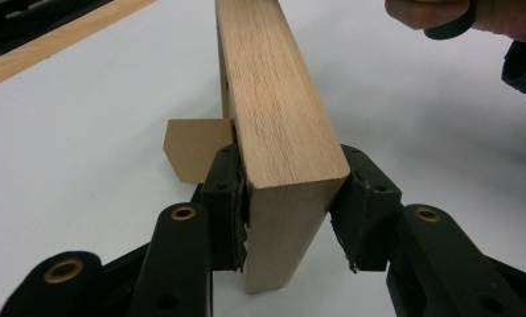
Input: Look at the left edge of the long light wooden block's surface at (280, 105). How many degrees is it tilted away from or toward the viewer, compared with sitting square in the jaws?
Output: toward by 4°
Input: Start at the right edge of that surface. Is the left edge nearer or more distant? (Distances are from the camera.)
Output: nearer
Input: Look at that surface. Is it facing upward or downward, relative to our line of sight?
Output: up
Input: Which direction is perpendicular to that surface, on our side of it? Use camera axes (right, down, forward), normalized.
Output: [0.08, -0.58, -0.81]
